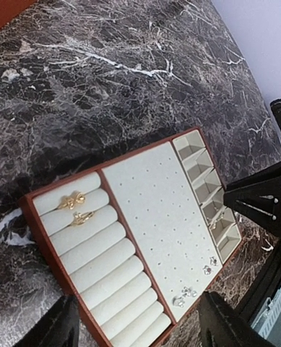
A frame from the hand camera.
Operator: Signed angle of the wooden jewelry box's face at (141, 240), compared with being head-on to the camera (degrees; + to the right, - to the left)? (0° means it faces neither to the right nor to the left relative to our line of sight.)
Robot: 39
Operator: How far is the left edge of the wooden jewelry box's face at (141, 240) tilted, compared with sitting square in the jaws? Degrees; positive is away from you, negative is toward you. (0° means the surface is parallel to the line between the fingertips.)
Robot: -38
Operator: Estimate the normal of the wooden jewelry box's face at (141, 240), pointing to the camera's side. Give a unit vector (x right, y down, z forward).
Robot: [0.62, -0.25, -0.74]
